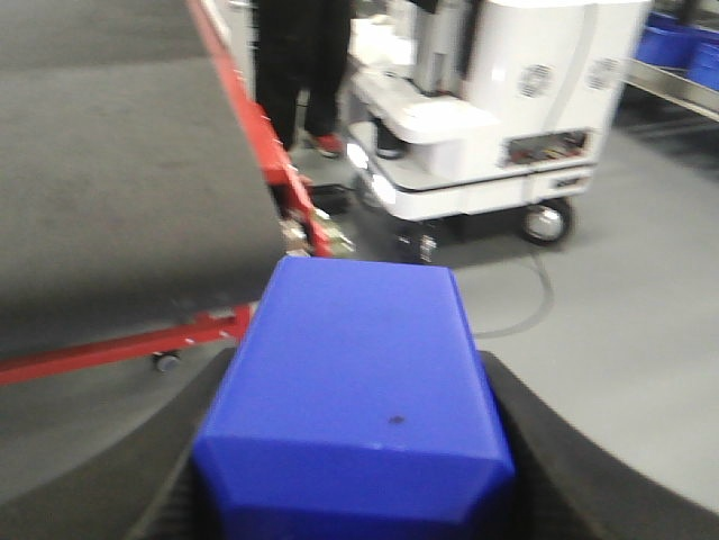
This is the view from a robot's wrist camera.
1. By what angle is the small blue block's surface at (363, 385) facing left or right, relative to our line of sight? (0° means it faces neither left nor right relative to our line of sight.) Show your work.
Normal (right, down, forward): x=0.04, y=-0.88, z=-0.46
Result: 4 degrees right.
